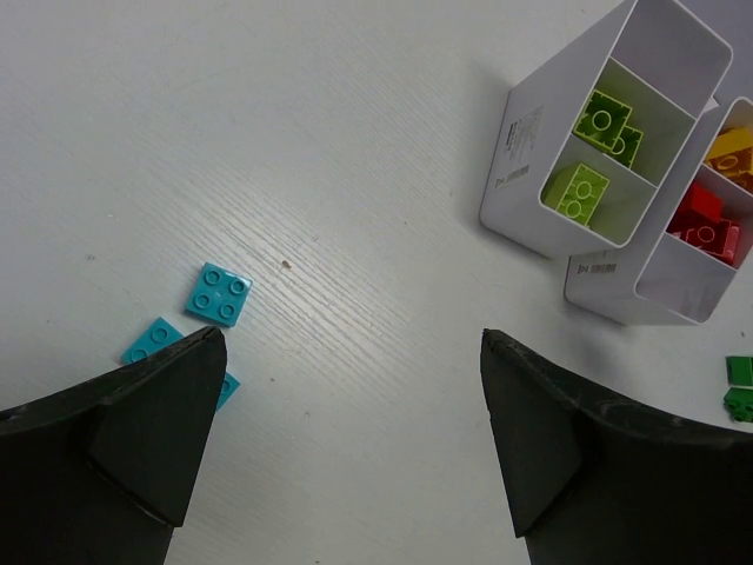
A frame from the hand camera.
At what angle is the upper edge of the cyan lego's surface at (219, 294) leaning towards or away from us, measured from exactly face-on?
Away by 3°.

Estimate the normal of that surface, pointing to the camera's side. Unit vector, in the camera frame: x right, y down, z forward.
(0.38, -0.07, -0.92)

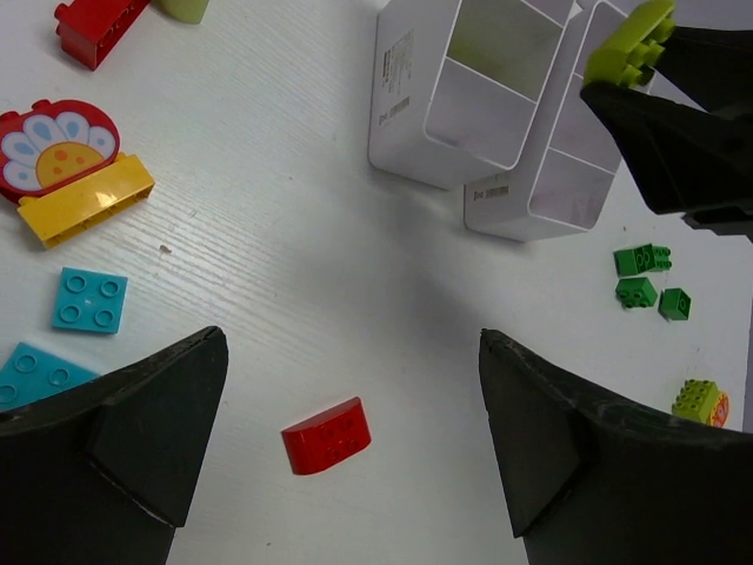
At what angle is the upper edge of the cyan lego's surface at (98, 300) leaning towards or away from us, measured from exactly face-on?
Away by 2°.

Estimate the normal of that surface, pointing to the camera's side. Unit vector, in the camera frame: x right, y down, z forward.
(0.53, -0.07, -0.84)

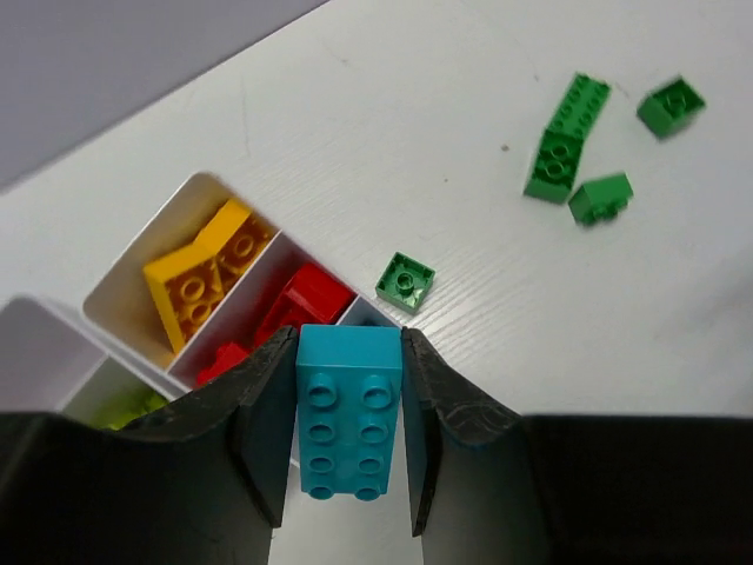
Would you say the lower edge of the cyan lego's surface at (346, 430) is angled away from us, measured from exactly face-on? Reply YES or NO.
YES

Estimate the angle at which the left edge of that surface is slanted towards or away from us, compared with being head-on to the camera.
Towards by 5°.

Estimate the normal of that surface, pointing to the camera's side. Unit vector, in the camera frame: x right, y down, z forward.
(0.10, 0.51, -0.85)

